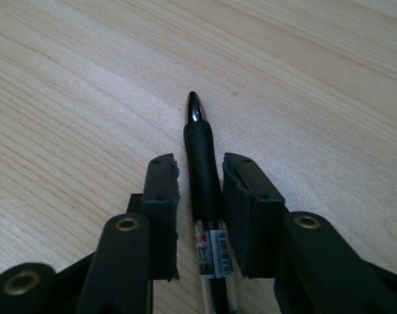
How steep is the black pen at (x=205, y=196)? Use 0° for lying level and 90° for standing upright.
1 degree
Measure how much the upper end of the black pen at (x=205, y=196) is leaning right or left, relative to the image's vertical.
left by 7 degrees
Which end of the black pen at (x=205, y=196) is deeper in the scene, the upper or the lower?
the upper end
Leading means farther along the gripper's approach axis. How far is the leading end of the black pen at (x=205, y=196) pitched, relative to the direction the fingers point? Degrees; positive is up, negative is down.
51
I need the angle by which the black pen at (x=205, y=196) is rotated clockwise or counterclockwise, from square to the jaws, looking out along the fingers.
counterclockwise by 7 degrees
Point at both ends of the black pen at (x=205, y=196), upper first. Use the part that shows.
(x=191, y=92) and (x=220, y=313)
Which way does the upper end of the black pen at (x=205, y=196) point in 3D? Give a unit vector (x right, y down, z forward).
(-0.12, -0.93, 0.35)
